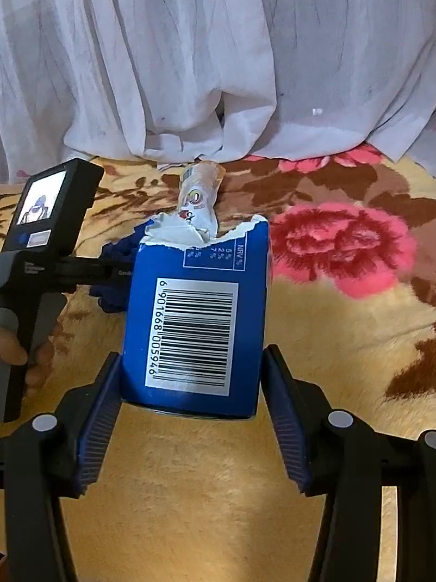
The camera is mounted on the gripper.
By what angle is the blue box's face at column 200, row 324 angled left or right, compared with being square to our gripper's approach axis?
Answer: Left by 13°
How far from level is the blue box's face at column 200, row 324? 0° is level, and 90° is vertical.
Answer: 35°
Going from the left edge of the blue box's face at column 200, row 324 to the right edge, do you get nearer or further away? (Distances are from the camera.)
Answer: Nearer
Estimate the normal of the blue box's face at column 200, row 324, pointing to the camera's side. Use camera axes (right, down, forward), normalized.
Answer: (-0.12, -0.23, -0.97)
